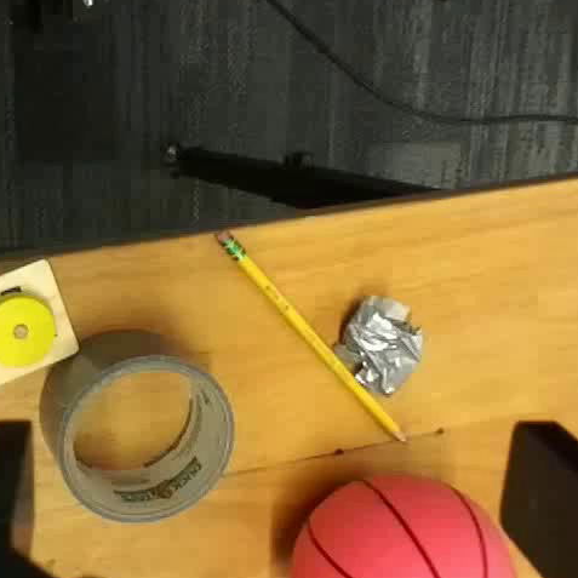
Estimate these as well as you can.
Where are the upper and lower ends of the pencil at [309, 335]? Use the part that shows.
[218, 232] and [404, 443]
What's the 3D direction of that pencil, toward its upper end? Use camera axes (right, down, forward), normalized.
[-0.59, -0.69, -0.43]
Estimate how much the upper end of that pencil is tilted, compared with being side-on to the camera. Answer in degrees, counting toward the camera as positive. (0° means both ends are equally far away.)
29
